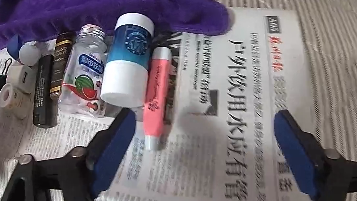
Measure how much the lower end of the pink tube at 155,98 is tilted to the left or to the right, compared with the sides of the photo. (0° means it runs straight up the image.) Left by 6 degrees.
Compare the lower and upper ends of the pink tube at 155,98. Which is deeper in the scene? Upper.
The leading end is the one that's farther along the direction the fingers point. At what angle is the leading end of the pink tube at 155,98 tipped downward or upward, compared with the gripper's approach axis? Up by 45 degrees.
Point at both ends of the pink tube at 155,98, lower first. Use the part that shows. 150,150 and 162,46
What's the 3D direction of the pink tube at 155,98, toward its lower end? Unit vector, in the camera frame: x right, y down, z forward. (-0.07, 0.95, -0.29)
